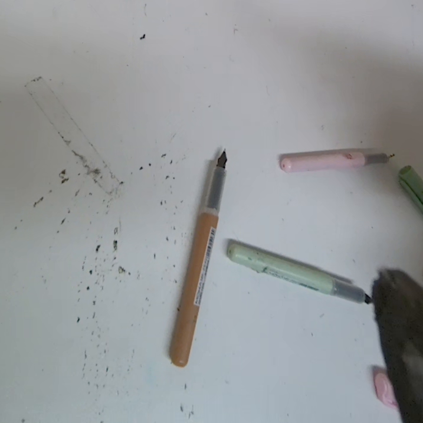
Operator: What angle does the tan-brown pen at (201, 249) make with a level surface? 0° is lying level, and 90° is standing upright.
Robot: 0 degrees
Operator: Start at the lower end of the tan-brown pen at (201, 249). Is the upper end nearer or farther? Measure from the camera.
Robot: farther
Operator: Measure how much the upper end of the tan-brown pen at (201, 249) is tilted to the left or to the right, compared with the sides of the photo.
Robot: 12 degrees right
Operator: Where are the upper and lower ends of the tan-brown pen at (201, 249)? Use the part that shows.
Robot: (223, 151) and (176, 365)
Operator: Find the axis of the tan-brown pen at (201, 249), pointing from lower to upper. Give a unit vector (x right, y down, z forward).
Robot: x=0.24, y=-0.94, z=0.22
